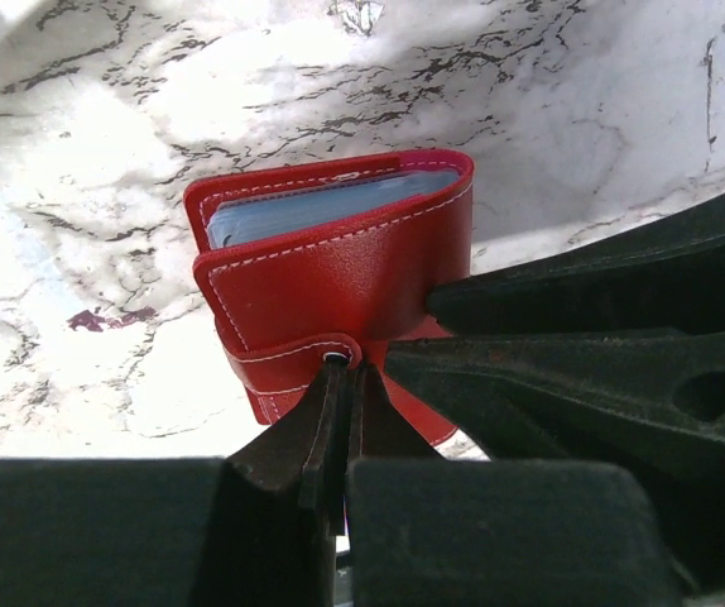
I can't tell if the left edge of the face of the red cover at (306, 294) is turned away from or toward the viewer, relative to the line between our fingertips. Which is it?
toward the viewer

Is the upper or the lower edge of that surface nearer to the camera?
the upper edge

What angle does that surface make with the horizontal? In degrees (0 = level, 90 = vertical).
7°

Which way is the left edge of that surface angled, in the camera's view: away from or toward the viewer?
toward the viewer

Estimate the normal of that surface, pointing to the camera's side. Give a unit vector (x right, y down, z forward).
(0.22, 0.58, -0.79)

